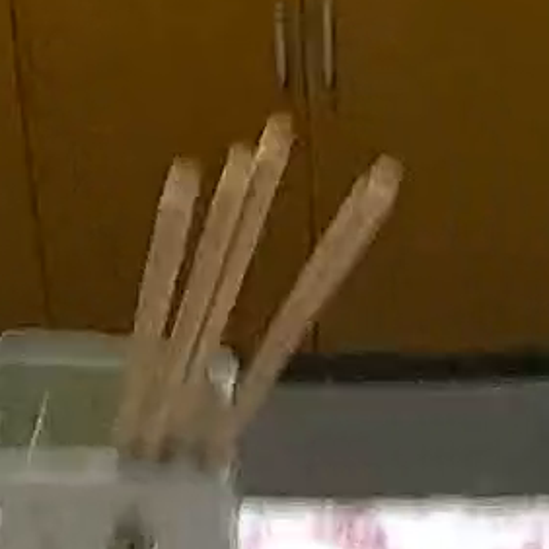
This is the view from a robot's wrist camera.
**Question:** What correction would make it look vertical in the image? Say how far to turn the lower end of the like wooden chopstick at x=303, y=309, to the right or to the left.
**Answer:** Turn it to the right by 32°

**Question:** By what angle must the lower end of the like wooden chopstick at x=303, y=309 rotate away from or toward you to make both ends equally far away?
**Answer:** Turn it toward me by 45°

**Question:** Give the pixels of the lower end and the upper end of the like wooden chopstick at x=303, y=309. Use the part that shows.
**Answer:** x=210, y=455 and x=394, y=160

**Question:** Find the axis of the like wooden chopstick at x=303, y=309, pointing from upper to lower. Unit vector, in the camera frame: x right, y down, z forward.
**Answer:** [-0.36, 0.63, 0.69]

